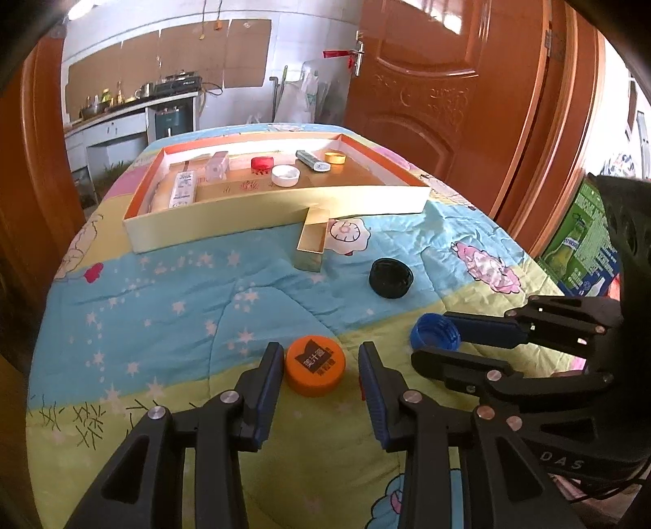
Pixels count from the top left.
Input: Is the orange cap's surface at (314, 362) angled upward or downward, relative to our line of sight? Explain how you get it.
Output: Normal (right, down, forward): (0.11, -0.75, -0.65)
Result: Upward.
